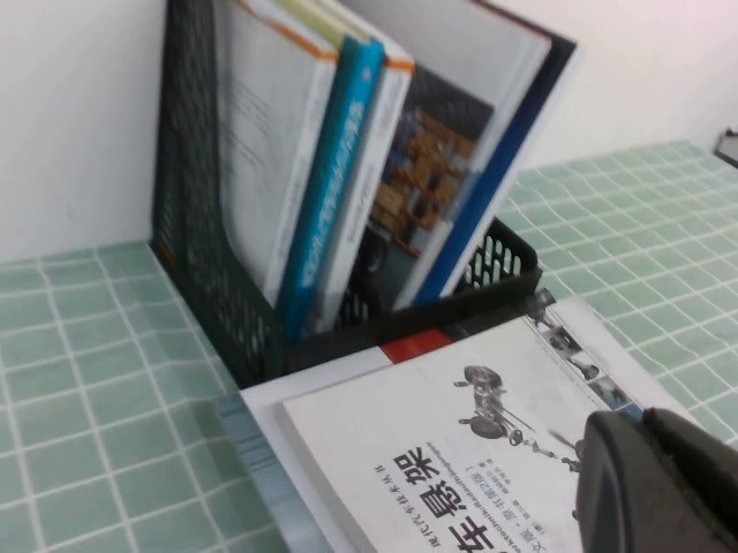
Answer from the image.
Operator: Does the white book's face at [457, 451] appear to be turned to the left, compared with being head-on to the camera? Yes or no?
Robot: no
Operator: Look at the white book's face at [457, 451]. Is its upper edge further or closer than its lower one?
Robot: further
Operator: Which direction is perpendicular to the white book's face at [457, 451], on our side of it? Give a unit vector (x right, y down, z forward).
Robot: x=0.17, y=-0.78, z=-0.60
